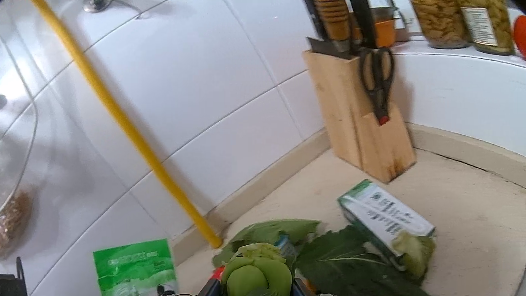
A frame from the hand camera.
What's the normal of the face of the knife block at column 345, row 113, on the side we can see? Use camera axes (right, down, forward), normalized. (-0.84, 0.53, -0.15)
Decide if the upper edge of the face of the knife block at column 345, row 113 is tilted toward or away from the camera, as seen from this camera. toward
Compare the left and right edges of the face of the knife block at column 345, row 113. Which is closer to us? right
